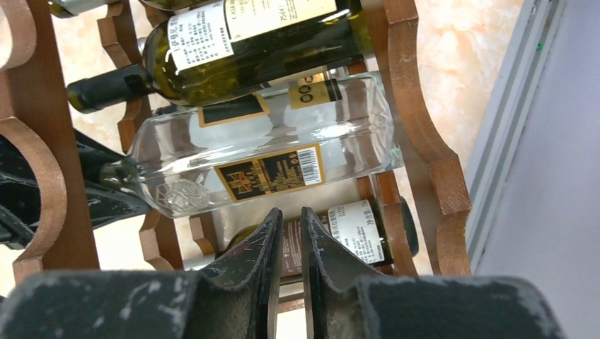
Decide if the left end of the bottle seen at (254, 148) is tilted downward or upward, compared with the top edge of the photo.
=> down
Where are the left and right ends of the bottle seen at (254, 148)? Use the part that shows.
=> (102, 185) and (391, 115)
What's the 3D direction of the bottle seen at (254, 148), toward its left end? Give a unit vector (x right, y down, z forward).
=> (-0.97, 0.23, 0.03)
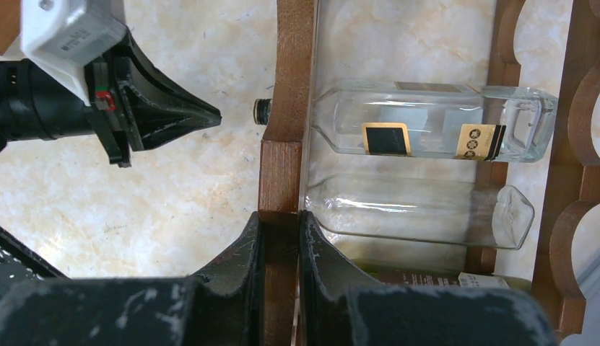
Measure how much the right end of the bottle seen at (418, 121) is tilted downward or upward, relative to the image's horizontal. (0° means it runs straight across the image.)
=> 3 deg down
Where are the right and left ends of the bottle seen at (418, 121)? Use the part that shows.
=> (553, 128) and (312, 116)
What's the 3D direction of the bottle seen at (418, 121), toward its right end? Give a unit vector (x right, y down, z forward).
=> (1.00, 0.06, -0.07)
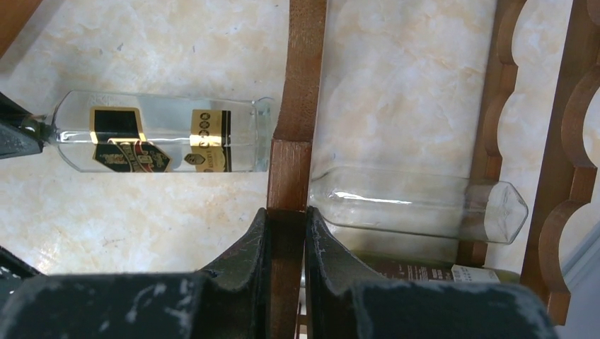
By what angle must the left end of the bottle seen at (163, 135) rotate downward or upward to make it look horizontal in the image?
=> turn it 2 deg down
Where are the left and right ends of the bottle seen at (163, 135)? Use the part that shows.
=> (19, 130) and (271, 138)
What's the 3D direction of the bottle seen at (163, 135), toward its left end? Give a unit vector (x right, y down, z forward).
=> (-0.97, -0.01, -0.22)
